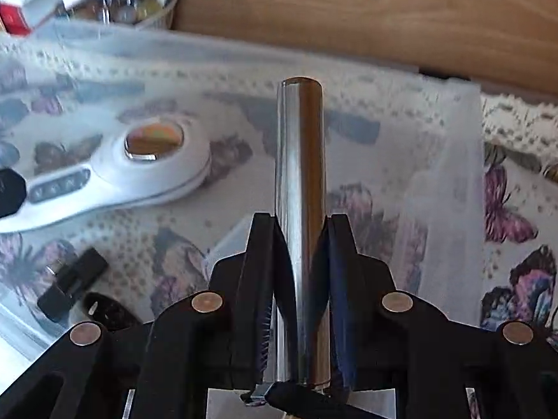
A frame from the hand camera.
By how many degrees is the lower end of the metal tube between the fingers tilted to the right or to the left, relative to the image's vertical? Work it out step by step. Ends: lower x=307, y=388; upper x=297, y=77
Result: Right by 2°.
